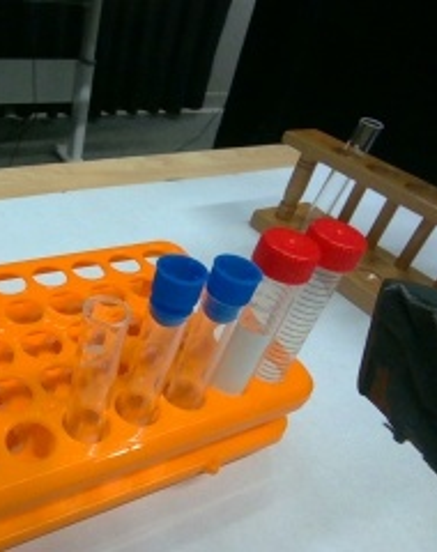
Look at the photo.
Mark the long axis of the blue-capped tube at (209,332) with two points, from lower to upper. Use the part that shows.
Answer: (176,406) and (243,258)
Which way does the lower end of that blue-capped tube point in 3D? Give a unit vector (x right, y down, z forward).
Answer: [-0.30, 0.75, 0.59]
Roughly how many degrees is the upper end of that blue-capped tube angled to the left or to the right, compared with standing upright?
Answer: right by 2°
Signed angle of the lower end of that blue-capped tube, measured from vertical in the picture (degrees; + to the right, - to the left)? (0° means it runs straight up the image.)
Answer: -24
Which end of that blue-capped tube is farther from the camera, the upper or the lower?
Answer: lower
